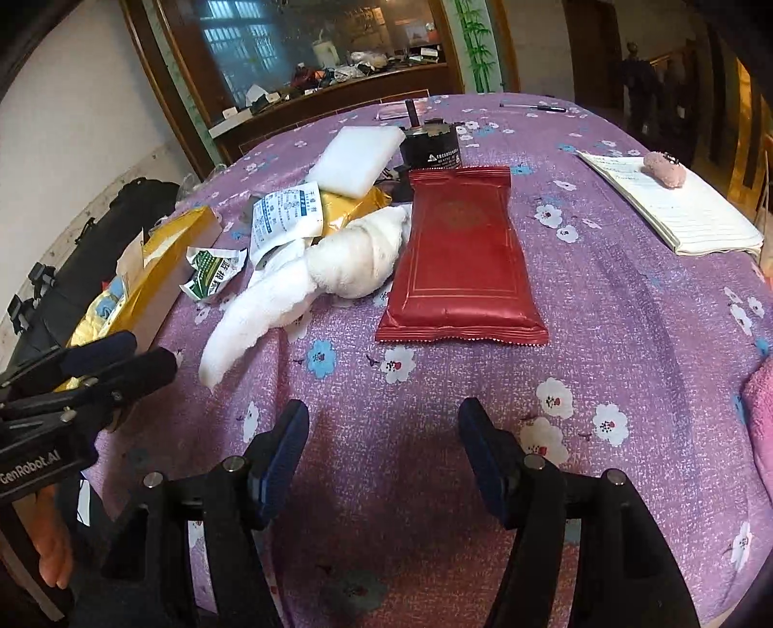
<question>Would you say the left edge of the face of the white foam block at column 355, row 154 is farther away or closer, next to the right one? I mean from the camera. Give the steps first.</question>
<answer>Normal (right, down, forward): (-0.47, -0.14, -0.87)
Result: farther away</answer>
